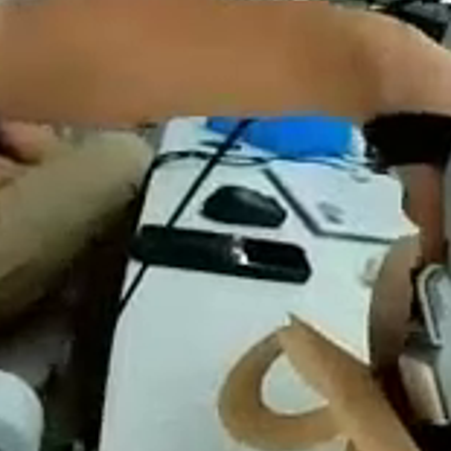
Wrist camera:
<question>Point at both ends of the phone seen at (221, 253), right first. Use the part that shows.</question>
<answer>(311, 264) and (132, 242)</answer>
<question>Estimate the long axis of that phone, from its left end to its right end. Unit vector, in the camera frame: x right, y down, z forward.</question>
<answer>(0.99, 0.14, 0.04)</answer>
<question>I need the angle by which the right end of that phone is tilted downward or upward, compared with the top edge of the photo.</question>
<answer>downward by 7 degrees</answer>
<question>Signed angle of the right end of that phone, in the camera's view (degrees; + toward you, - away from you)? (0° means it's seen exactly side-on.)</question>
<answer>-2</answer>
